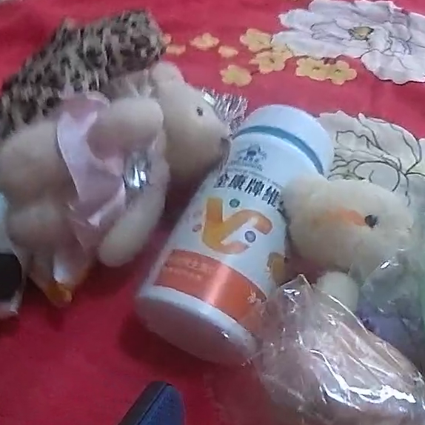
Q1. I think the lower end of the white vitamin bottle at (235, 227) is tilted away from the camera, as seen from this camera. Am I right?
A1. no

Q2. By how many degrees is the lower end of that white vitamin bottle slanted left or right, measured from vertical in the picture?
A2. 24 degrees left

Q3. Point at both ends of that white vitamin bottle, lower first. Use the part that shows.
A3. (184, 352) and (292, 105)

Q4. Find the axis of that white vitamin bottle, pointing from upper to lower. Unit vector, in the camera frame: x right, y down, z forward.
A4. x=-0.37, y=0.77, z=-0.53

